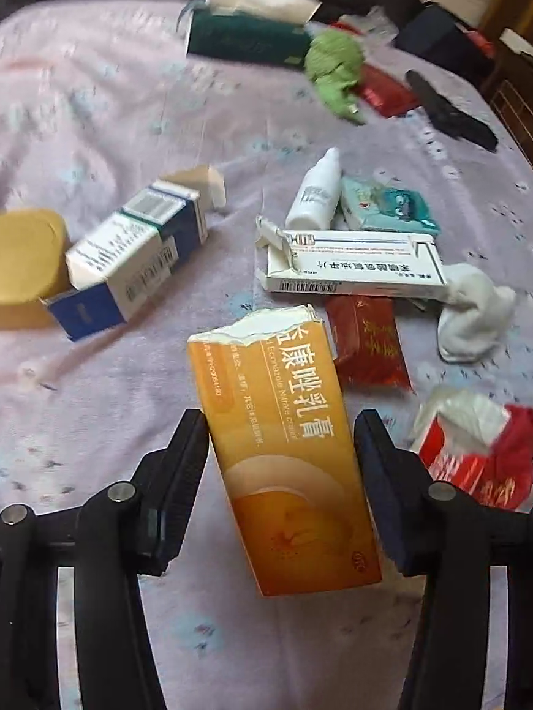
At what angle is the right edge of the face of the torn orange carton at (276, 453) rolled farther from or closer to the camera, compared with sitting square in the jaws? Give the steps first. Normal (right, down, forward): [-0.17, -0.06, -0.98]
Line between the fingertips: [1.00, 0.01, -0.03]
Result: 8 degrees closer to the camera
